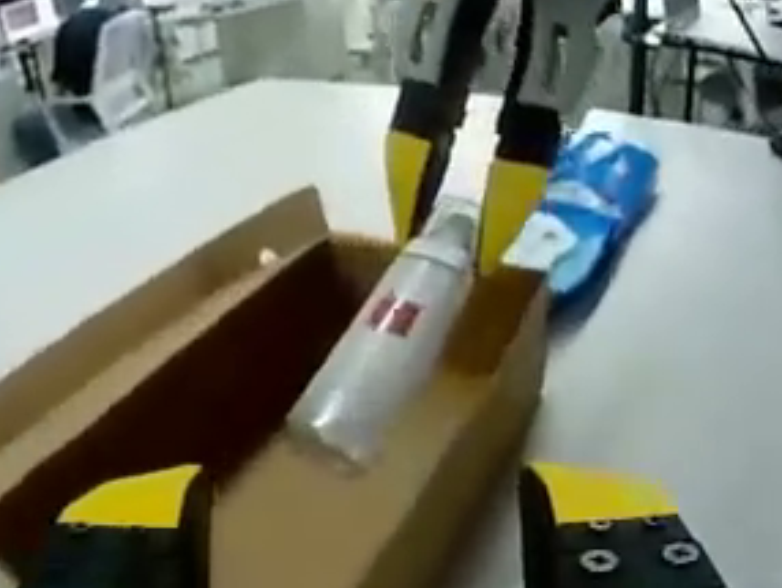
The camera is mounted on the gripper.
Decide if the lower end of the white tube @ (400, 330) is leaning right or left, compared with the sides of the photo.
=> left
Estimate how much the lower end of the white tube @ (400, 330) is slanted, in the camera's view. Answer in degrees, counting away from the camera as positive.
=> -33
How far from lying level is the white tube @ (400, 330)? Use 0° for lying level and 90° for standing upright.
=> 13°
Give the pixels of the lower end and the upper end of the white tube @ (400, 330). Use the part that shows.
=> (324, 452) and (474, 205)
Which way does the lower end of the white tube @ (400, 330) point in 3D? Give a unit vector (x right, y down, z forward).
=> [-0.45, 0.70, -0.55]
